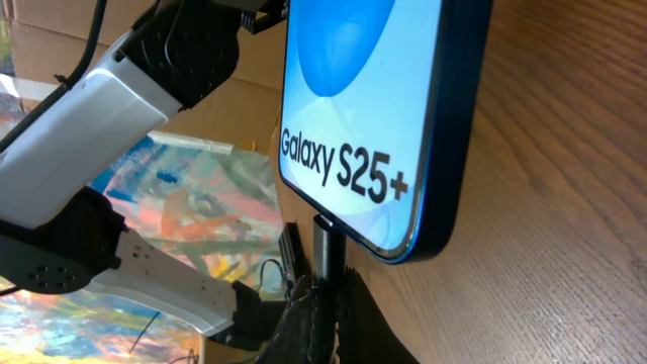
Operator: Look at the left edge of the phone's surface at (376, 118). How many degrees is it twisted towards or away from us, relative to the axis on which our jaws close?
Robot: 65 deg away from us
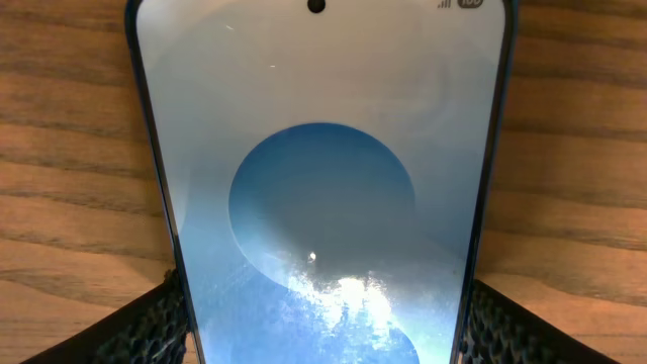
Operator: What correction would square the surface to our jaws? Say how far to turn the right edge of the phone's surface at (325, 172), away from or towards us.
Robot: Turn it 1 deg away from us
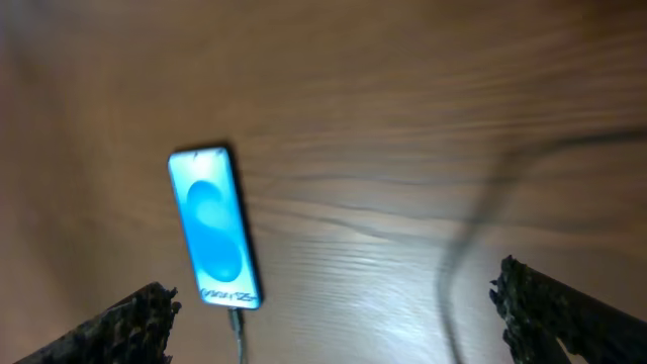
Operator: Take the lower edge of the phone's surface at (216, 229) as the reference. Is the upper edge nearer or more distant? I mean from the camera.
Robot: Nearer
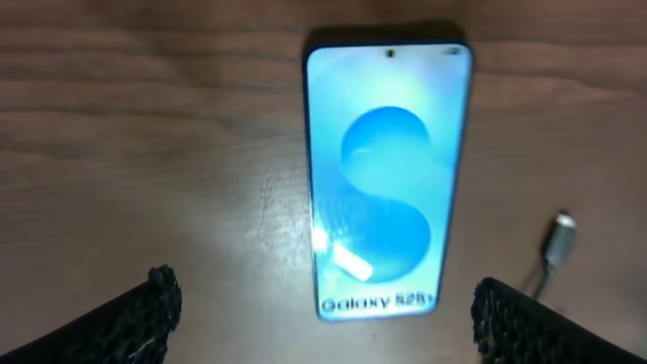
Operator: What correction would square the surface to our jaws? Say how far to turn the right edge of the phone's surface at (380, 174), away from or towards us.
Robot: Turn it 6 deg towards us
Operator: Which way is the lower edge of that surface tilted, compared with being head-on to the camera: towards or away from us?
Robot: Away from us
